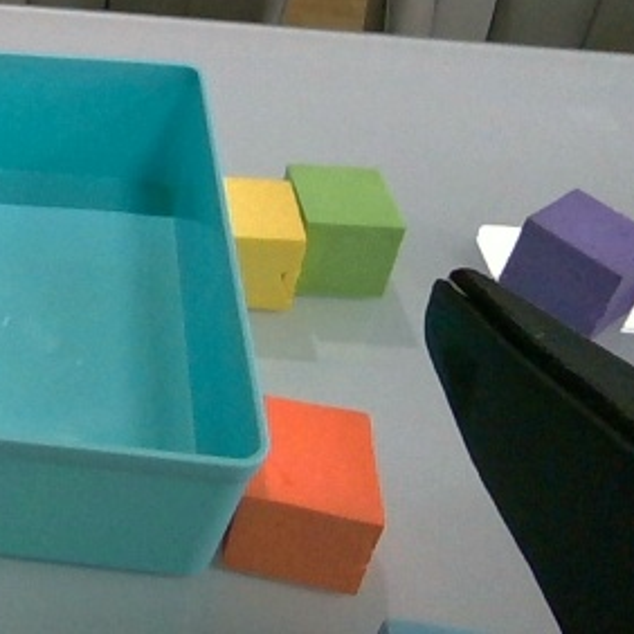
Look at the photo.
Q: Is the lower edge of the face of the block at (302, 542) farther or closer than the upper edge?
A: farther
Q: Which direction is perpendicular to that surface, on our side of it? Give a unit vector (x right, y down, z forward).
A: x=0.04, y=0.71, z=-0.70
